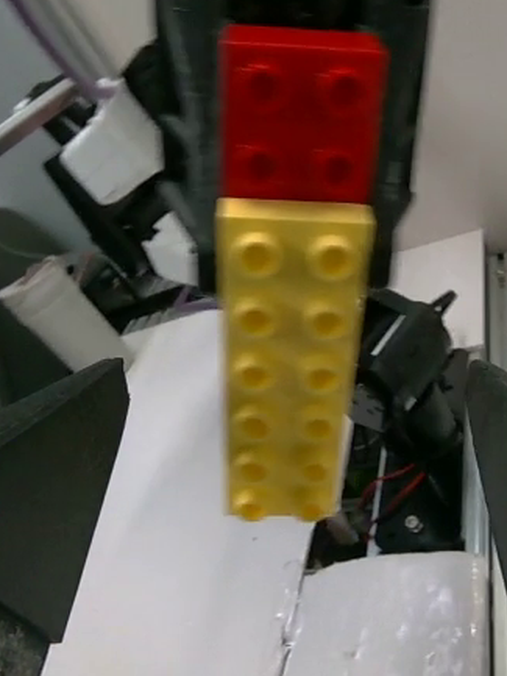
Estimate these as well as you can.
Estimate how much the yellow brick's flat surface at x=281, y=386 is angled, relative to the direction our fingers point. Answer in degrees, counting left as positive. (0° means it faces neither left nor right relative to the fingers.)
-2
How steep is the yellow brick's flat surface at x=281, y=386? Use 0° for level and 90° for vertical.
89 deg.
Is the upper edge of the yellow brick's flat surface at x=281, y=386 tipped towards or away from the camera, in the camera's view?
Towards.
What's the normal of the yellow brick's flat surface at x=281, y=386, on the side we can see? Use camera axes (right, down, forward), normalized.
[-0.06, 0.58, -0.81]
